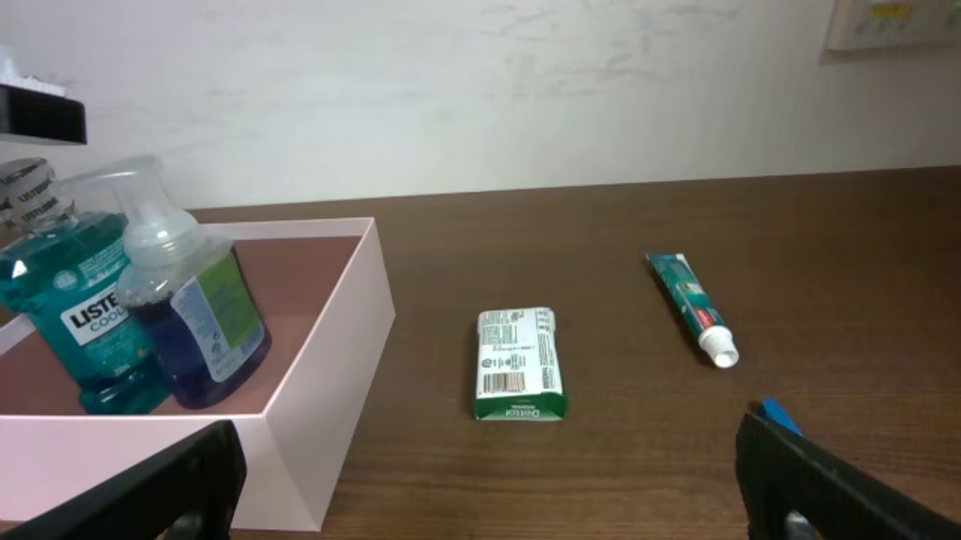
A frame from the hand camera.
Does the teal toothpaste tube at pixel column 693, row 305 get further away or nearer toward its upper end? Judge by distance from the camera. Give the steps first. Ends: upper column 658, row 248; lower column 731, row 366
Axis, lower to upper (right, down, forward): [0.02, -0.50, 0.86]
Result: Further away.
